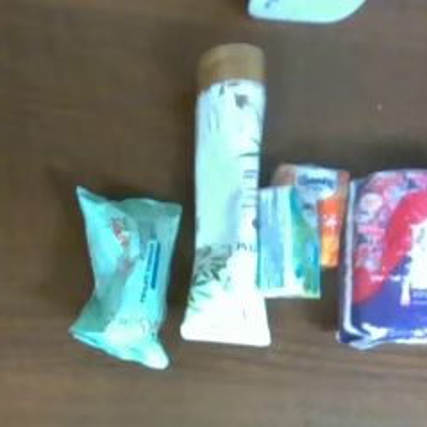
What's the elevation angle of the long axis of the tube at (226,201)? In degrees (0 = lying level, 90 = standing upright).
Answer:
0 deg
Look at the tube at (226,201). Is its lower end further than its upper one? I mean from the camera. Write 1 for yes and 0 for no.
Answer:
0
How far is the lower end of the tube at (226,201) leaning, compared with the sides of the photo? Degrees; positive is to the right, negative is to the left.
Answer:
-2
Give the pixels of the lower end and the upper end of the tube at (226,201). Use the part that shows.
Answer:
(221,344) and (231,44)
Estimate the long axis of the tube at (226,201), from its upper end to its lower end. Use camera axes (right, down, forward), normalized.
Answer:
x=-0.01, y=0.97, z=-0.23
